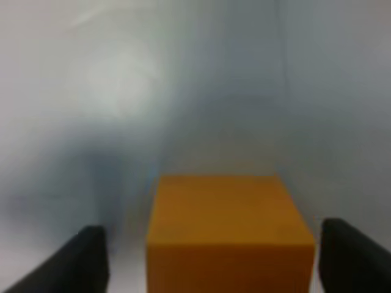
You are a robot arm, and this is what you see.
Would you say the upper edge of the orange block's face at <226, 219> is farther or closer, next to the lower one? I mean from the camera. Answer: farther
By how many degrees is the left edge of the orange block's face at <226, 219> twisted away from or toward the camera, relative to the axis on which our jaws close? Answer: 1° toward
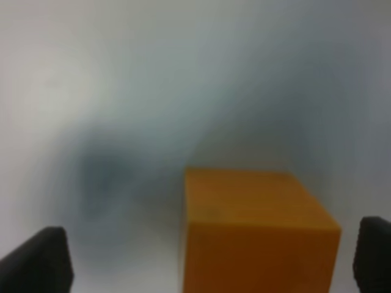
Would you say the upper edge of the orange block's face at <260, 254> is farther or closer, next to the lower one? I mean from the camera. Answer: closer
